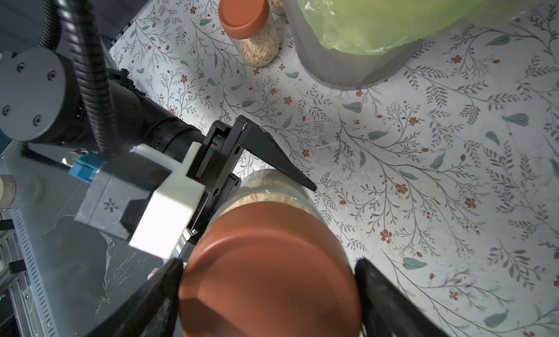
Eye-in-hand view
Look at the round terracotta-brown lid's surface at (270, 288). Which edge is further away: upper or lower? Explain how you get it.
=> Normal (right, down, forward): [-0.01, 0.19, -0.98]
Result: lower
